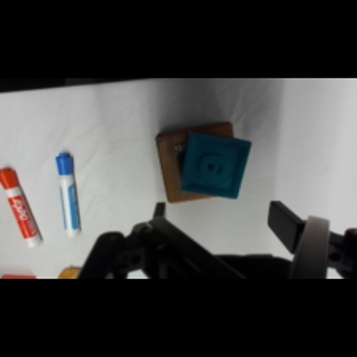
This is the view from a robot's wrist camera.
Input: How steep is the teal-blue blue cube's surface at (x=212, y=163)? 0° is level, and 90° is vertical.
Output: 6 degrees
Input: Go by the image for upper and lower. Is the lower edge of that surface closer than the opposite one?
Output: no
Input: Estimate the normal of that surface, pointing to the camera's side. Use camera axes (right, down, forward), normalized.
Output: (0.02, 0.33, -0.94)
